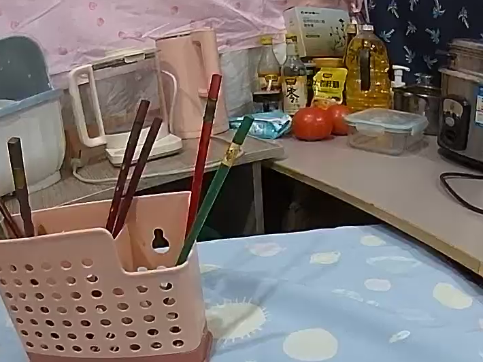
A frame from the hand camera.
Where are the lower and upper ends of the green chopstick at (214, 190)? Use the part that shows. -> (179, 266) and (251, 115)
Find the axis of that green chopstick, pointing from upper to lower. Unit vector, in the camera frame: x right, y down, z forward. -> (-0.43, 0.87, 0.23)
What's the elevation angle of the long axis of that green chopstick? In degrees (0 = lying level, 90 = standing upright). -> 60 deg.
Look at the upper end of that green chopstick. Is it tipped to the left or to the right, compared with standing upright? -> Right.
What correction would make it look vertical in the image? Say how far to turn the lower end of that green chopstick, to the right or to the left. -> Turn it 26 deg right.
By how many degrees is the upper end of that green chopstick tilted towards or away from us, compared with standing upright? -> 0 deg.
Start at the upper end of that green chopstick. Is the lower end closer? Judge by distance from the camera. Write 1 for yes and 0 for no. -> 0
